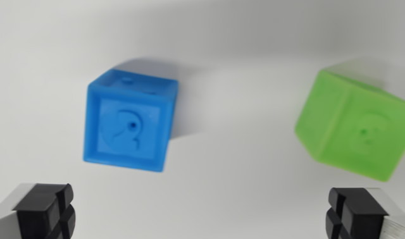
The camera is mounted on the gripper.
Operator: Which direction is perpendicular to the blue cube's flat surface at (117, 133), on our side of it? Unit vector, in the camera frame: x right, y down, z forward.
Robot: (-0.01, 0.32, -0.95)
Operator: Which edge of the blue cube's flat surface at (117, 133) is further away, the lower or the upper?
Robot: lower
